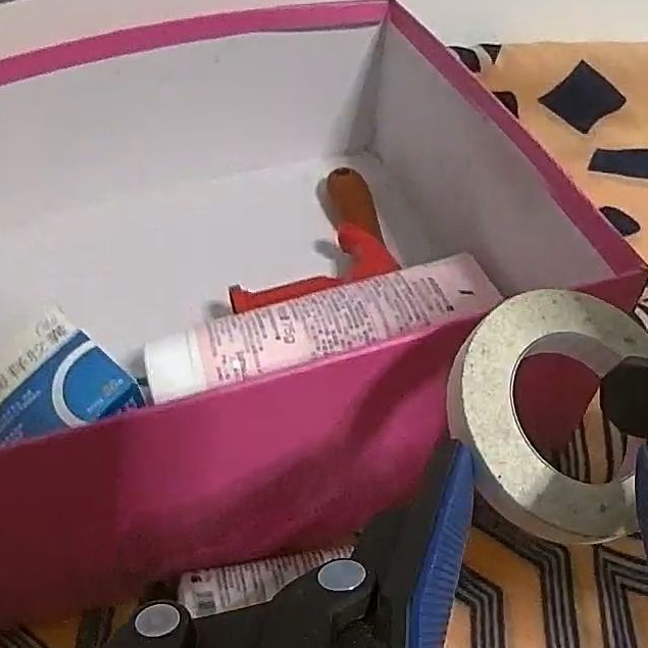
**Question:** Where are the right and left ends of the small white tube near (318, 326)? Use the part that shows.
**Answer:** (494, 275) and (145, 378)

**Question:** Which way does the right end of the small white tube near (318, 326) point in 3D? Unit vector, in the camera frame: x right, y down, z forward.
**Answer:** [0.93, -0.27, 0.27]

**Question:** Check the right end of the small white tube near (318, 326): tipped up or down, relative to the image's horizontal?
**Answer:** up

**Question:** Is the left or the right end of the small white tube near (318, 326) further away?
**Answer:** right

